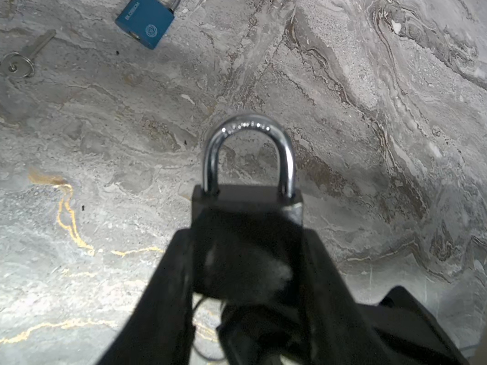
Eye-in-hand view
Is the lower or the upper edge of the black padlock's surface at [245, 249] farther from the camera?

the lower edge

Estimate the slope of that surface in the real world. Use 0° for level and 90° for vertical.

32°

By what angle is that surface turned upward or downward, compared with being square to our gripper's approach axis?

23° upward

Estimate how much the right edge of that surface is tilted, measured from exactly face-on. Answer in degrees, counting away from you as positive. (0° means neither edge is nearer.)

-2

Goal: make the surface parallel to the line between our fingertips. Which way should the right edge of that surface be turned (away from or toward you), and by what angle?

turn it 2° away from me

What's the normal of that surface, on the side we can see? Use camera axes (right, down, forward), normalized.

(-0.03, 0.37, -0.93)

